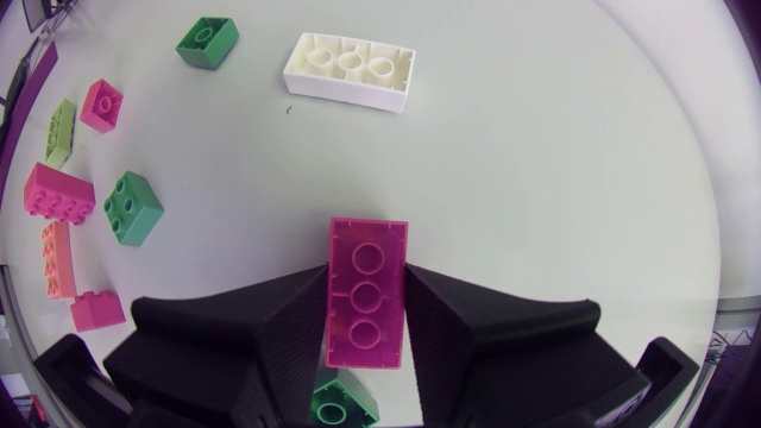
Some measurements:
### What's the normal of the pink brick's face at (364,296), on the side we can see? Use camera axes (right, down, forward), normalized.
[0.03, -0.08, -1.00]

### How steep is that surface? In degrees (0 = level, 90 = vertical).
5 degrees

